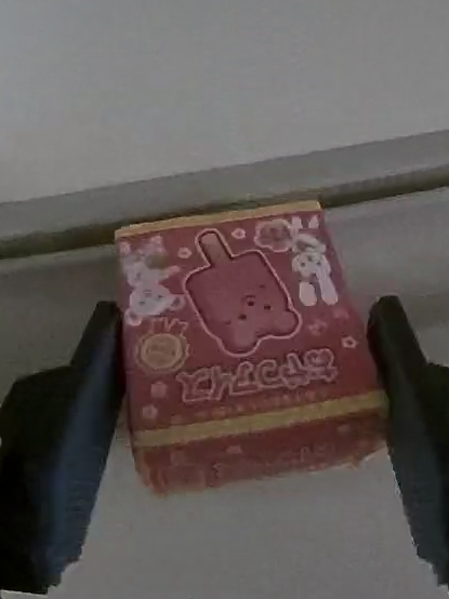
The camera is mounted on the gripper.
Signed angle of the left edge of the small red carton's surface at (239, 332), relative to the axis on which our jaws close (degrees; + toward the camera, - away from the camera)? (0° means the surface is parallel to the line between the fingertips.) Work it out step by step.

Normal (right, down, forward): [-0.04, -0.50, -0.86]
Line between the fingertips: [1.00, 0.01, -0.01]
Result: -2

